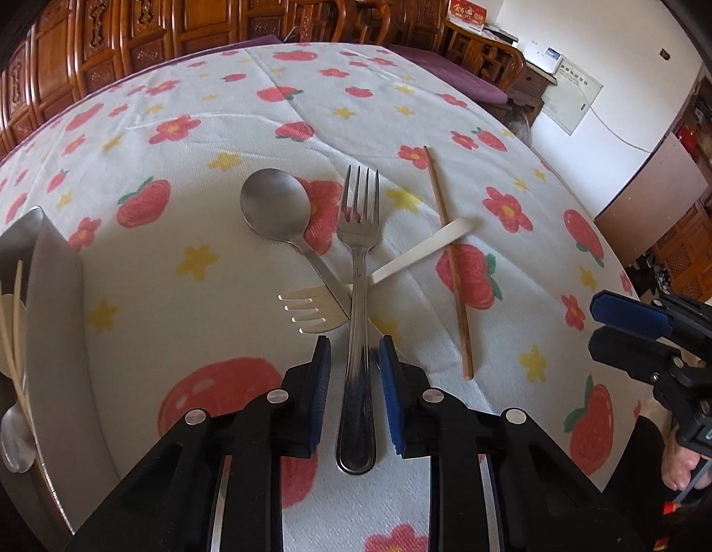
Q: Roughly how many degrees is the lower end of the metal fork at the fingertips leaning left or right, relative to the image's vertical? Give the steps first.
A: Ends: lower (354, 474); upper (361, 166)
Result: Left by 1°.
